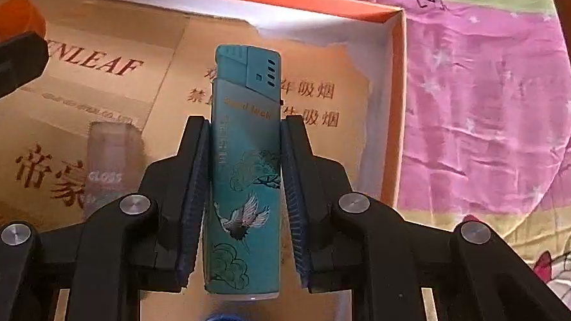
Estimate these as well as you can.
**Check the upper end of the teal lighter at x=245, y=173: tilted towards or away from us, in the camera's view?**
away from us

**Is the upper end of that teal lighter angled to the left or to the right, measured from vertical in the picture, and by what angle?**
to the right by 1°

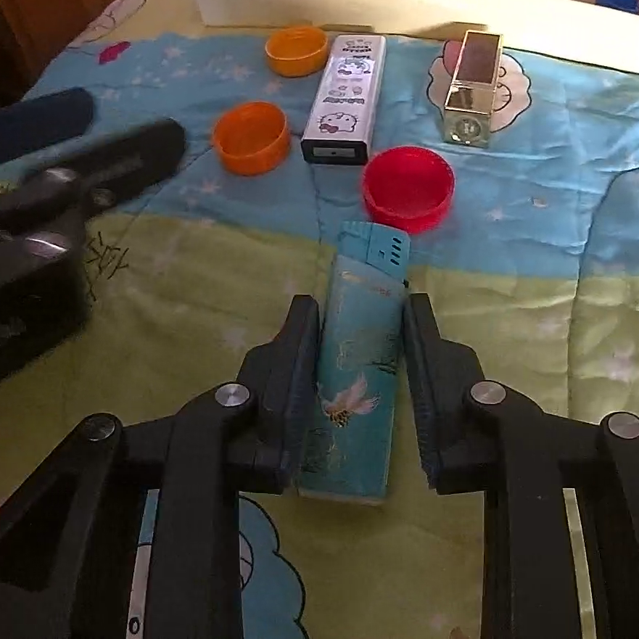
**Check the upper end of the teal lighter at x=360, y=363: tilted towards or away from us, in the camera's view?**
away from us

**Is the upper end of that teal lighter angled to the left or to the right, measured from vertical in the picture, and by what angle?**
to the right by 8°

